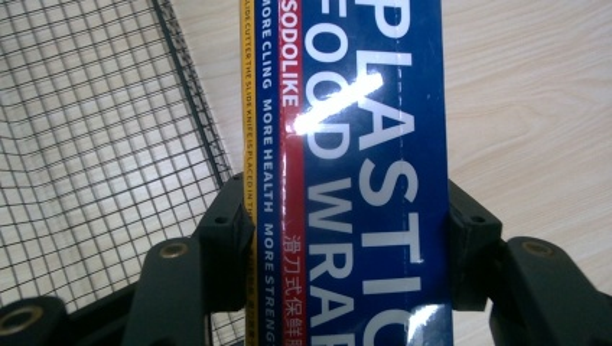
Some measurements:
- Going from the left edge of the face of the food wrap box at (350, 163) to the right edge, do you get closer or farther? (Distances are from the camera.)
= farther
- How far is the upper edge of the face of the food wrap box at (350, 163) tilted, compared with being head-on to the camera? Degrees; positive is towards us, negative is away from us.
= -4
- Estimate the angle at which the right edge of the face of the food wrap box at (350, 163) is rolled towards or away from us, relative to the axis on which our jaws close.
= away from us by 5 degrees
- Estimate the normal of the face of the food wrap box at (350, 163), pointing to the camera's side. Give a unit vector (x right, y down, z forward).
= x=0.09, y=-0.04, z=-1.00
